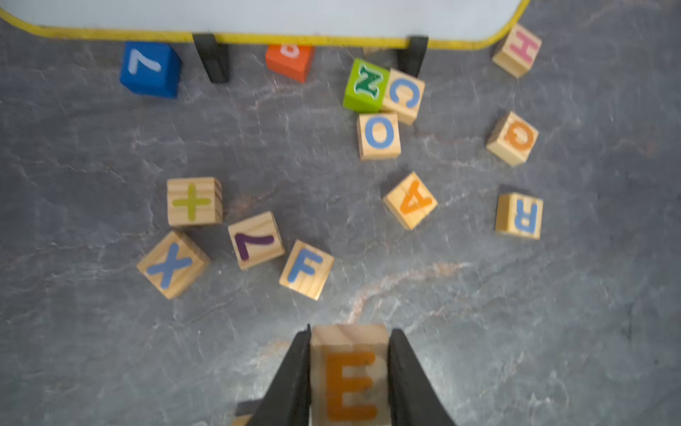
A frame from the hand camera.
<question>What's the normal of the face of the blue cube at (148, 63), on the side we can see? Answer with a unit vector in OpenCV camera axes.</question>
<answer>(0.12, -0.07, -0.99)</answer>
